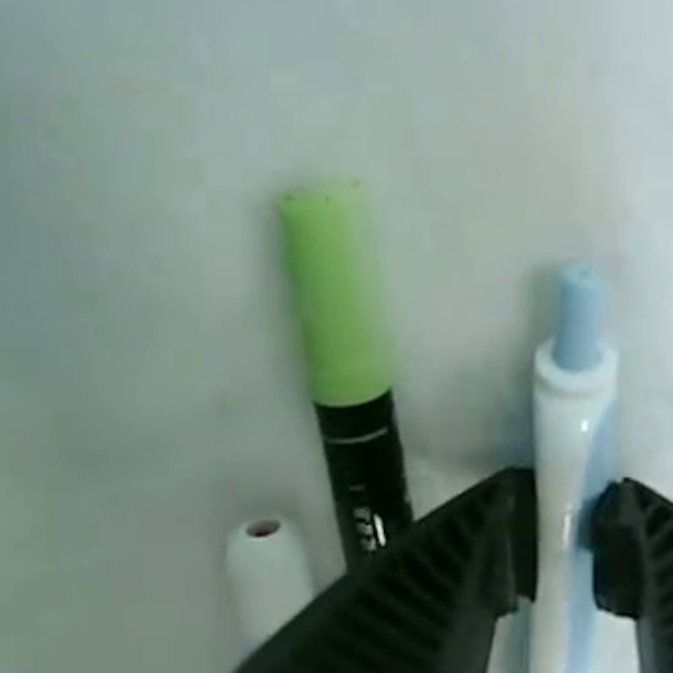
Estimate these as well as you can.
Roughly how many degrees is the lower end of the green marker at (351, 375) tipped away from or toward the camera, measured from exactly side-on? 19 degrees away
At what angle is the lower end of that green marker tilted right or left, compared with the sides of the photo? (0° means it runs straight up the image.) 9 degrees right
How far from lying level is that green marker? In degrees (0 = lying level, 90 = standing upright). 2 degrees
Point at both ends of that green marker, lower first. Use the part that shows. (380, 560) and (320, 186)
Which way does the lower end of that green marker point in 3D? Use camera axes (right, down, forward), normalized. [0.14, 0.95, 0.27]
